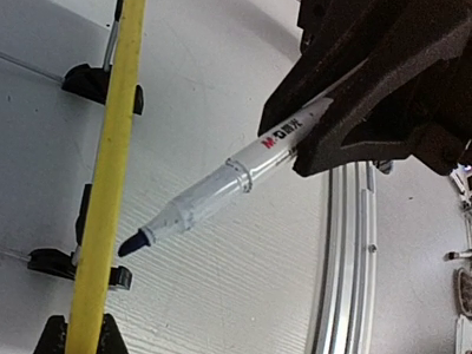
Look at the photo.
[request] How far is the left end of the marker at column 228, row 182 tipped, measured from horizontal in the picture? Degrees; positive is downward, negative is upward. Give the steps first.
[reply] Ends: left column 120, row 256; right column 331, row 99
Result: 37
